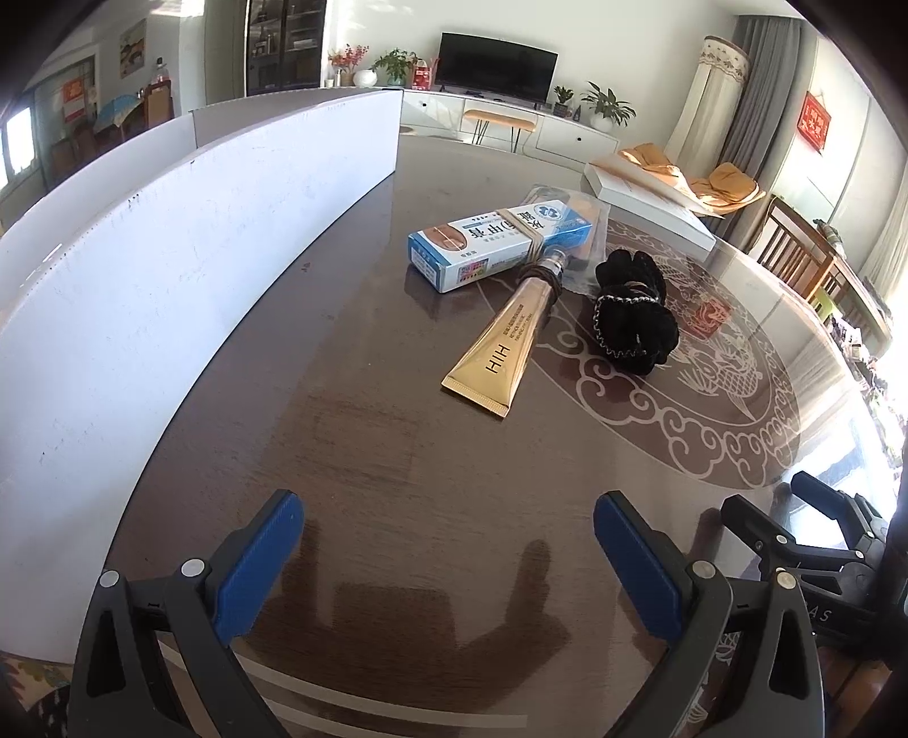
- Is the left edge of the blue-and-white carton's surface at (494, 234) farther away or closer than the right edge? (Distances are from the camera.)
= closer
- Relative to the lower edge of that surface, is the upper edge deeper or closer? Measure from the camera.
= deeper
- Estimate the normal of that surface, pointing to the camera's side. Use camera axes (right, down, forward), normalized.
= x=0.13, y=-0.52, z=-0.84
